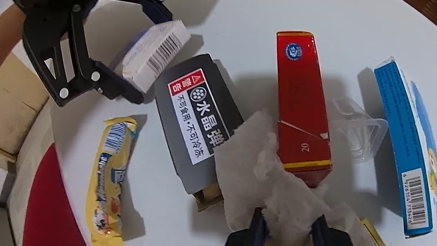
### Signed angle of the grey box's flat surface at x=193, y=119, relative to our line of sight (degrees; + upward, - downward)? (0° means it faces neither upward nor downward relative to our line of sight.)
28

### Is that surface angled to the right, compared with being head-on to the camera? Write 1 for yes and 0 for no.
0

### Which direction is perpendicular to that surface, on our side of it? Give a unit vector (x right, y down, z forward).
x=-0.23, y=-0.43, z=-0.87

